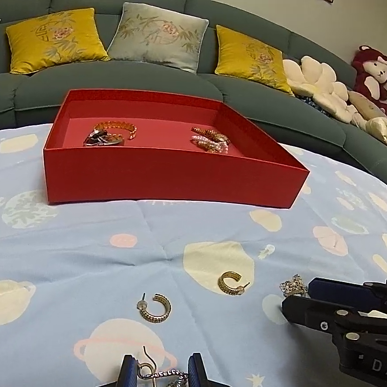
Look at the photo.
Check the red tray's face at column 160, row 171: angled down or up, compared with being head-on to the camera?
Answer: down
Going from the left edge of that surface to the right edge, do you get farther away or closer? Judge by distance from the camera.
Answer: farther away
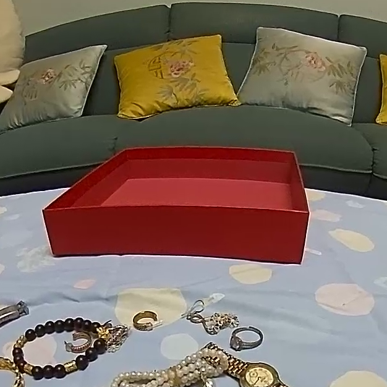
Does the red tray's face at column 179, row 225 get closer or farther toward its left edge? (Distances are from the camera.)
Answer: farther
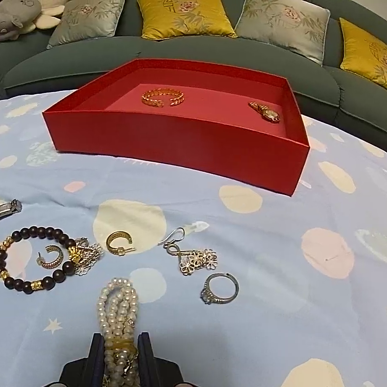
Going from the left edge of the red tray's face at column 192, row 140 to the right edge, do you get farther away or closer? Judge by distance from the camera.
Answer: closer
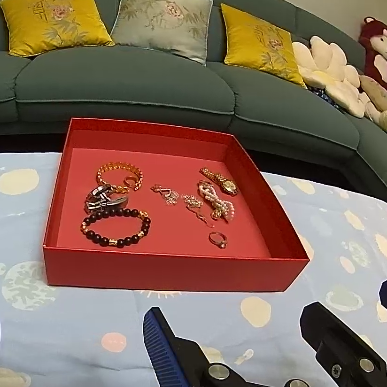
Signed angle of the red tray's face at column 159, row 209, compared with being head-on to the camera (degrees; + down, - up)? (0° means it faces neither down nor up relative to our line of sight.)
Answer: -50
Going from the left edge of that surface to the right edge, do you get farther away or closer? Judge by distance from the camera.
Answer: farther away
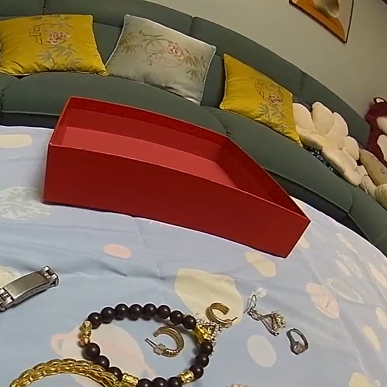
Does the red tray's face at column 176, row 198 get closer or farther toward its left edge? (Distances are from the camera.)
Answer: closer
